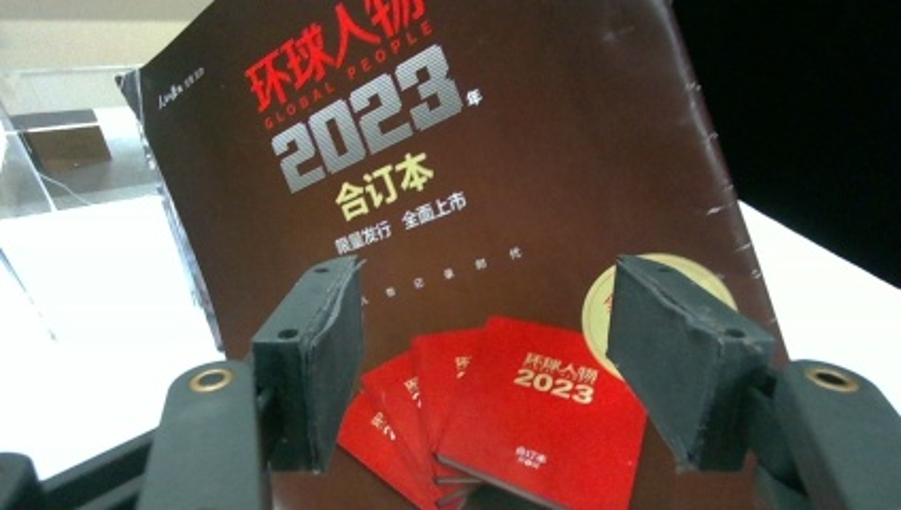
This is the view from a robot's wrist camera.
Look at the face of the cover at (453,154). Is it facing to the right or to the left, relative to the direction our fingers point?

left

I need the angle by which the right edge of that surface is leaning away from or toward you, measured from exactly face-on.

toward by 20°

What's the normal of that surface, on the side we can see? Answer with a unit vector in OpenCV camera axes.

x=-0.36, y=0.20, z=-0.91

